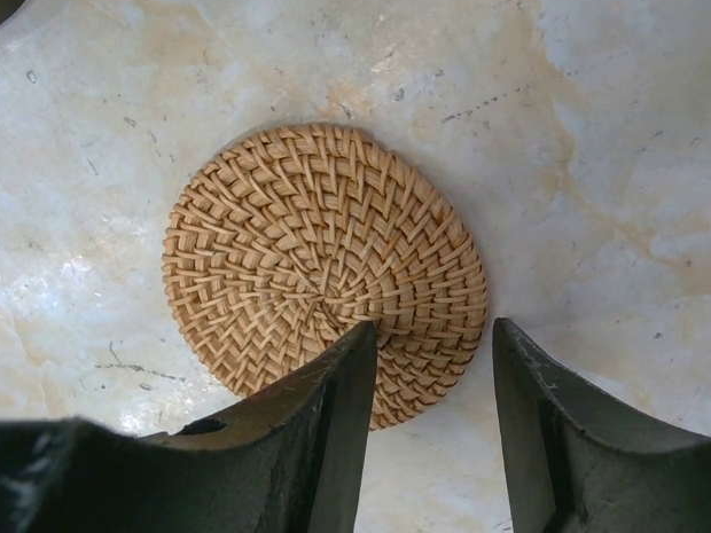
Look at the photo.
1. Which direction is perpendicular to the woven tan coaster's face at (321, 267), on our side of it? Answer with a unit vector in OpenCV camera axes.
(-0.21, 0.34, -0.92)
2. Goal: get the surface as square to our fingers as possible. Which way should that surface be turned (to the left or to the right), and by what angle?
turn it right by 3°
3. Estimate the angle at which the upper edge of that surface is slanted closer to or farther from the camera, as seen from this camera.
closer by 21°
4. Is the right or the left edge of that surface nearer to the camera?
right
